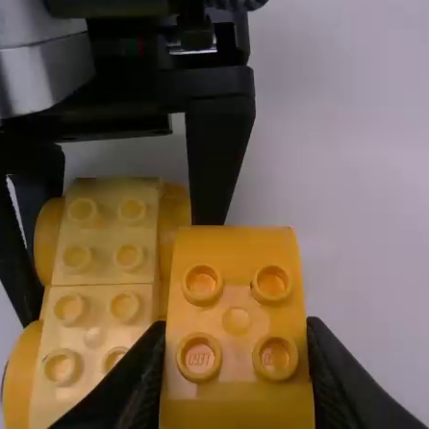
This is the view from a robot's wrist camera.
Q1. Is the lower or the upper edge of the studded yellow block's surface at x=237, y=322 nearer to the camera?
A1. The lower edge.

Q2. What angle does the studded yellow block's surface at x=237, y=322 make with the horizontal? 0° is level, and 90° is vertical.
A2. 3 degrees.

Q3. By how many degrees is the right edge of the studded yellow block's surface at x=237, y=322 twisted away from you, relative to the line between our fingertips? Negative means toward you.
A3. 2

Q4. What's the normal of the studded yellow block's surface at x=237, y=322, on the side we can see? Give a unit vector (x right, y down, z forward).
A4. [-0.02, -0.52, -0.85]

